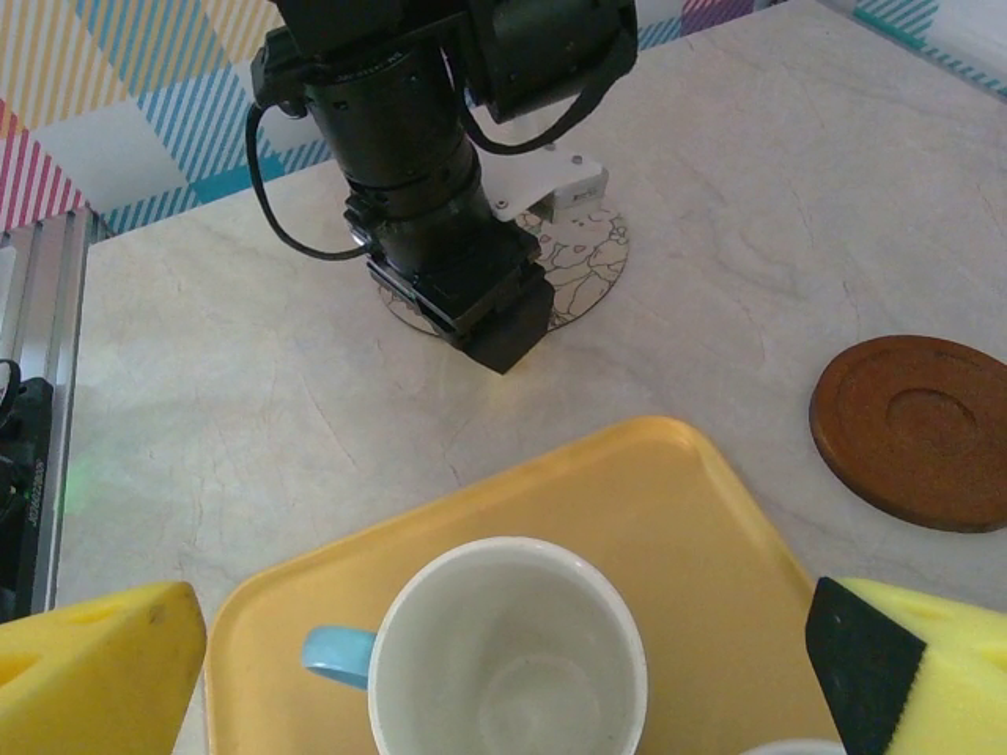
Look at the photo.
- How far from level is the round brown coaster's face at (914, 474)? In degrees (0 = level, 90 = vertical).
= 2°
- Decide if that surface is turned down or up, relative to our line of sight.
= up
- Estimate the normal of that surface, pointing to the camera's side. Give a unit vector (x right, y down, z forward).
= [-0.16, -0.57, -0.81]
